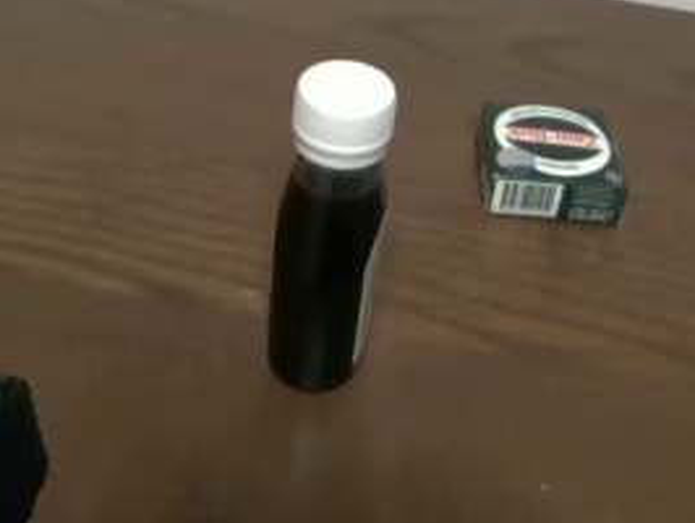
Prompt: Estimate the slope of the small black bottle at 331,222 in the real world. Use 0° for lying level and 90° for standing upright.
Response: 82°.

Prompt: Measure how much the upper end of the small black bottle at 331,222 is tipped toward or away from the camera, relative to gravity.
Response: 7° away from the camera.

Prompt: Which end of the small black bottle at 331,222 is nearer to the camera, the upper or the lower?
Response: The upper end.

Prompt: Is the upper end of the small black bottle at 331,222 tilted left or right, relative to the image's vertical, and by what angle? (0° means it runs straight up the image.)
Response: 8° right.

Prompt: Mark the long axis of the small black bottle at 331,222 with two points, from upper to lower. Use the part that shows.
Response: 354,62 and 308,391

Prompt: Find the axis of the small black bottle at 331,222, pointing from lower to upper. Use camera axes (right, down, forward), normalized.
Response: (0.12, -0.80, -0.58)

